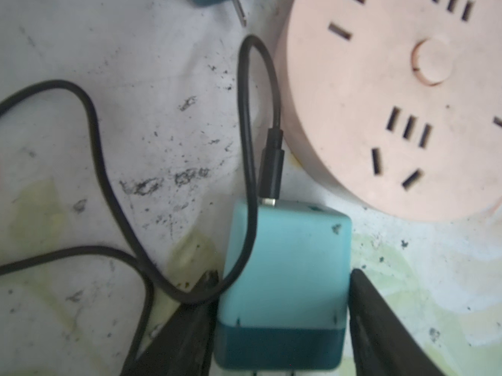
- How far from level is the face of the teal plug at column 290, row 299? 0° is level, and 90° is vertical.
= 6°.
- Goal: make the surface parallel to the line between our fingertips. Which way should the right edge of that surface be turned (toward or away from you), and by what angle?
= Turn it 6° toward me.
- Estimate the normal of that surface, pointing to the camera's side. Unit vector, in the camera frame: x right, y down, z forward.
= (-0.01, 0.04, -1.00)
